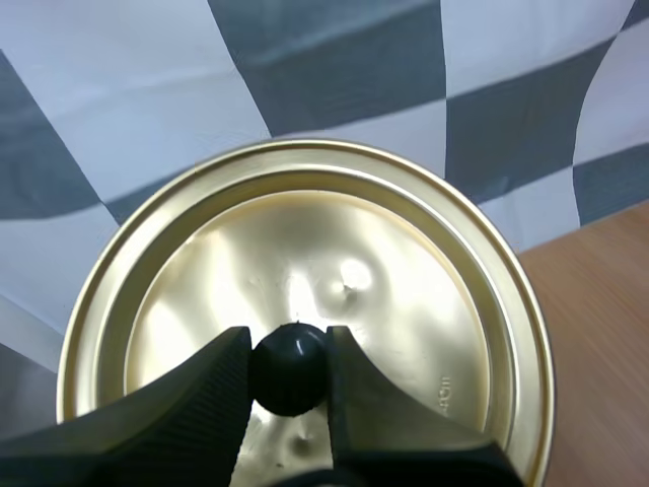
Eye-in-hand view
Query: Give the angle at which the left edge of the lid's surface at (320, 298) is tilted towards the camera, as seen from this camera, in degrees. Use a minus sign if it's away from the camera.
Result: -5
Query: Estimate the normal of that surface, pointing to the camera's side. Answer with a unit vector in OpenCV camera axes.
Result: x=-0.07, y=-0.22, z=-0.97
